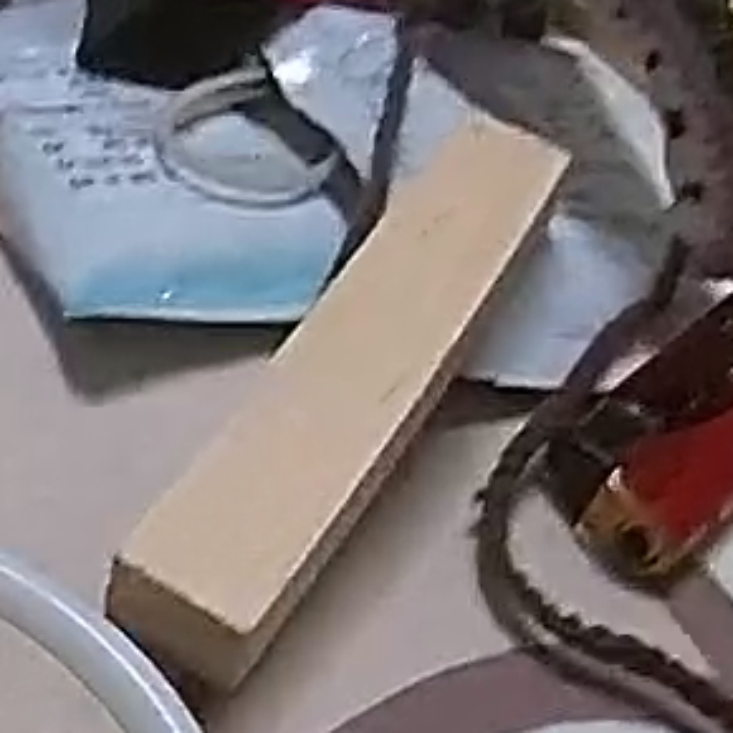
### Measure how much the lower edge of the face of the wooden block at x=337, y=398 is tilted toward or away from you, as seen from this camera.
43 deg toward me

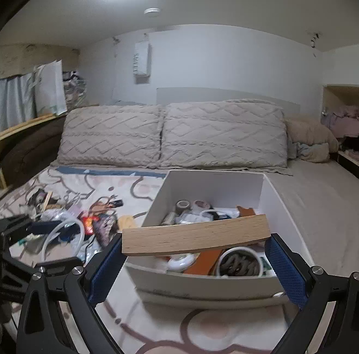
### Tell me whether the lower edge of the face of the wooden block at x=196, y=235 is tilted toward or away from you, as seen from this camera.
toward me

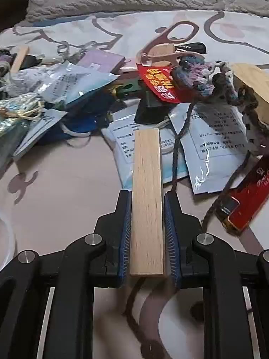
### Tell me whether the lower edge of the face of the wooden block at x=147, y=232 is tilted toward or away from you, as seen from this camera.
toward me

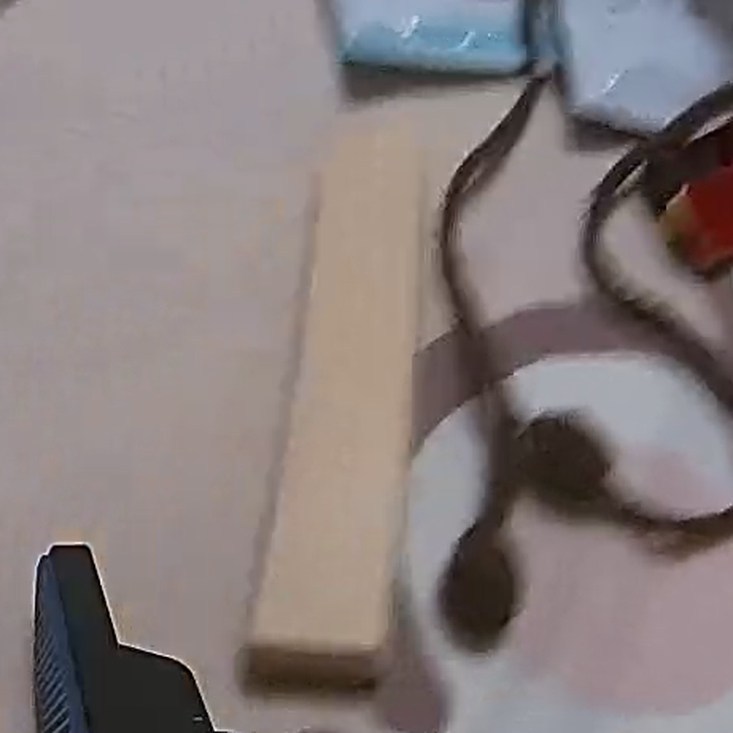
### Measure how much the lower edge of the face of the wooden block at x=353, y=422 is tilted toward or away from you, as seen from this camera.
32 deg toward me

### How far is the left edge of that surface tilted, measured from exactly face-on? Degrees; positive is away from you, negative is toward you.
3

